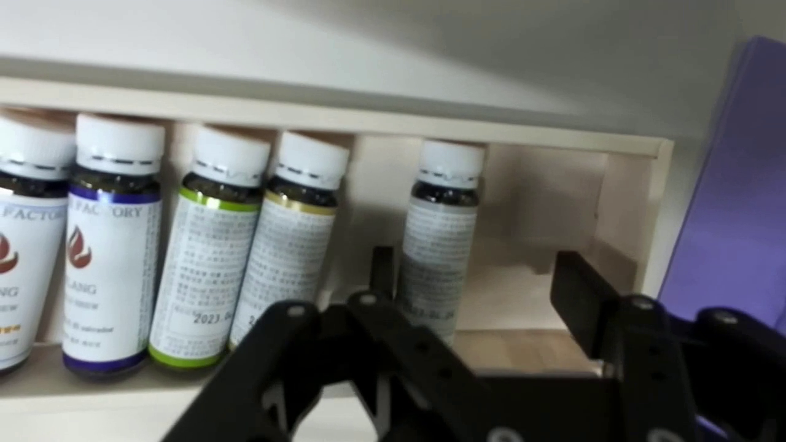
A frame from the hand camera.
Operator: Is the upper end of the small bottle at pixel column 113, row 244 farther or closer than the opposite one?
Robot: closer
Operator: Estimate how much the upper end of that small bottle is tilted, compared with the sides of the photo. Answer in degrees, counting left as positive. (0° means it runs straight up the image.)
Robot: -3
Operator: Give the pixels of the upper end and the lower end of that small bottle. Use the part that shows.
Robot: column 120, row 115 and column 105, row 376
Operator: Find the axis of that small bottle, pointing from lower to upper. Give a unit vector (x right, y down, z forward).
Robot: [0.21, -0.94, -0.25]
